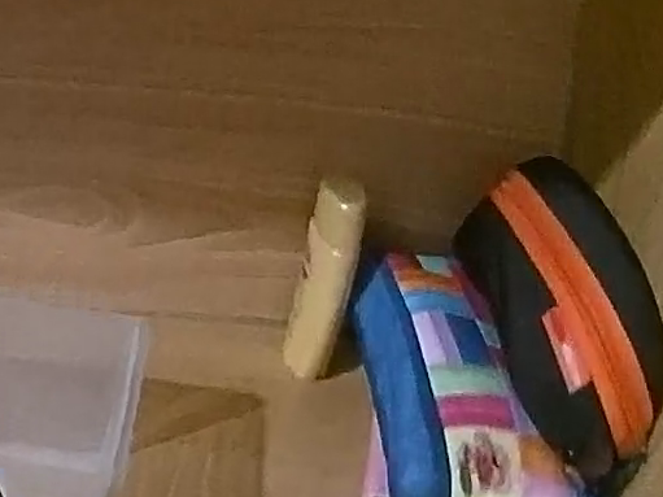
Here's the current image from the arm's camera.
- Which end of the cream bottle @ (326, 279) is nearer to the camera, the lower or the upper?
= Upper
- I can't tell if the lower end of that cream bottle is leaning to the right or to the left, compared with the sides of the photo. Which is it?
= Left
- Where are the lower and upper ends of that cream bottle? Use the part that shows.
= (299, 377) and (348, 178)
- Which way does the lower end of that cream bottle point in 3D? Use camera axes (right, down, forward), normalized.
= (-0.21, 0.86, 0.47)
